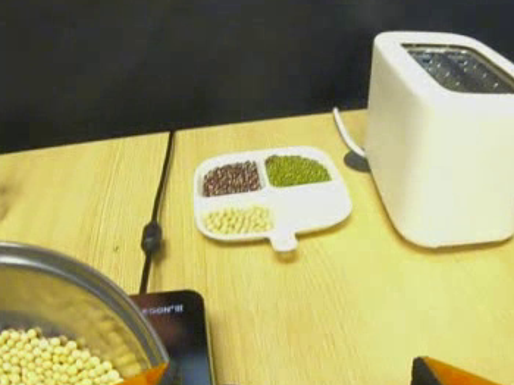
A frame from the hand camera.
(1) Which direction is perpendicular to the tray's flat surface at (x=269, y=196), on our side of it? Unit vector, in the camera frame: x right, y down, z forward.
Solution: x=-0.04, y=-0.78, z=-0.62
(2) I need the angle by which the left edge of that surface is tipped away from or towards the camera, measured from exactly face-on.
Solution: 2 degrees away.
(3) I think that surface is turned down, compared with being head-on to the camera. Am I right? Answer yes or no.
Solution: No.
